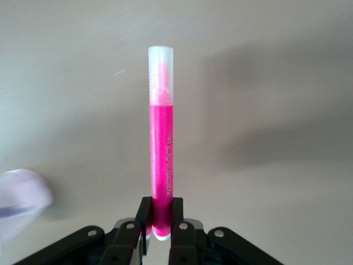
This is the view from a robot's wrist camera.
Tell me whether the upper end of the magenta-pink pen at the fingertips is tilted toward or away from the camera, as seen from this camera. Toward
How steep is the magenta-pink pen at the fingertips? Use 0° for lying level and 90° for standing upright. 12 degrees
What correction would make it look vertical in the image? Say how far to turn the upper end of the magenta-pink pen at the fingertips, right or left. 0 degrees
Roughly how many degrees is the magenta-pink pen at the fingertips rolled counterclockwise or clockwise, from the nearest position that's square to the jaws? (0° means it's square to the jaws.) 1 degree clockwise
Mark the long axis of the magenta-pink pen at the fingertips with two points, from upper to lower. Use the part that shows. (x=161, y=46) and (x=162, y=239)
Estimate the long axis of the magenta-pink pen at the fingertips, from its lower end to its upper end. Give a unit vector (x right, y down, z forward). (0.01, -0.98, -0.19)
